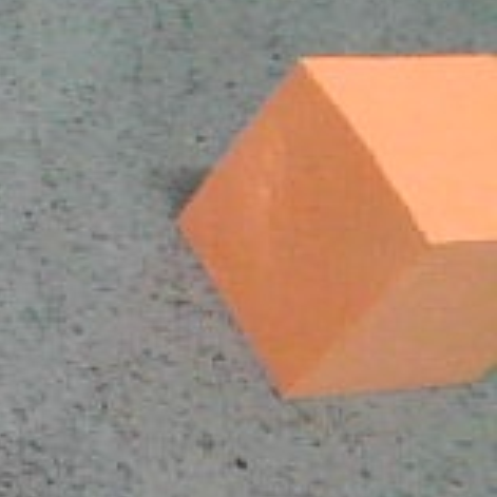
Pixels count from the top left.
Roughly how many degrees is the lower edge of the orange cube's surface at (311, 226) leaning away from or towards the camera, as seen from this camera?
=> 5° away from the camera
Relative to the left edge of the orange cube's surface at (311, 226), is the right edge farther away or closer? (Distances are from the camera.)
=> closer
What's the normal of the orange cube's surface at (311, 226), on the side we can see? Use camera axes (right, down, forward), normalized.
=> [-0.76, 0.06, -0.65]
